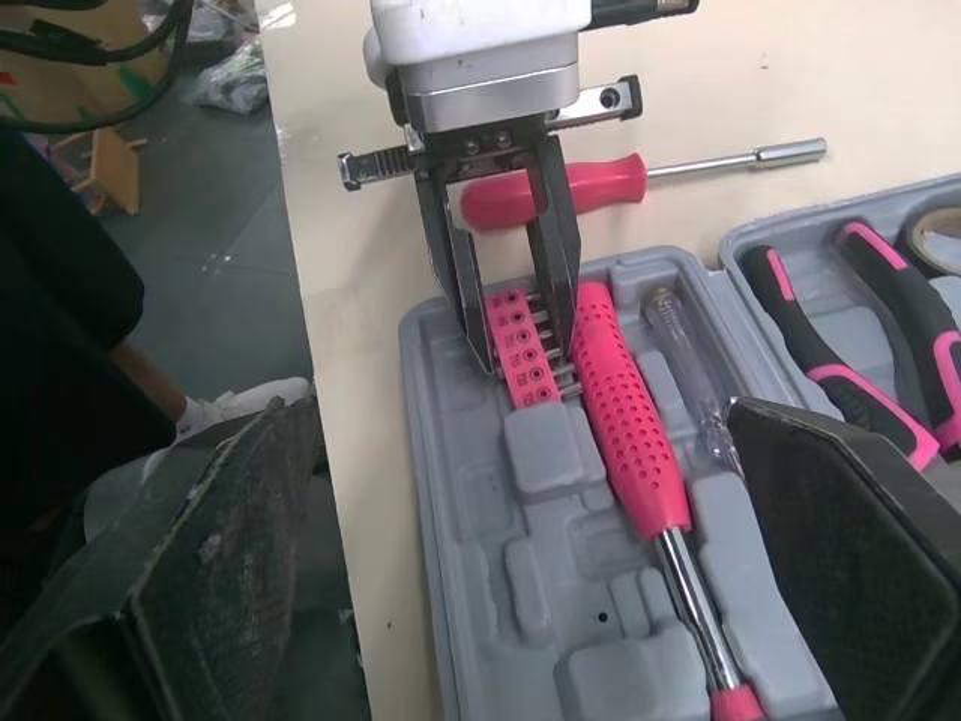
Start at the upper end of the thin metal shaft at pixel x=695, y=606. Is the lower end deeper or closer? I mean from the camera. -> Closer.
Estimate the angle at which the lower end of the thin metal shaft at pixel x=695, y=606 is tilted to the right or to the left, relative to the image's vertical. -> 22° to the right.
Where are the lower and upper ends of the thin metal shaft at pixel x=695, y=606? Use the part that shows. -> x=730, y=689 and x=664, y=531
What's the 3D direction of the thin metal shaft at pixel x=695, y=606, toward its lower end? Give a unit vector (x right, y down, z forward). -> x=0.21, y=0.77, z=-0.60
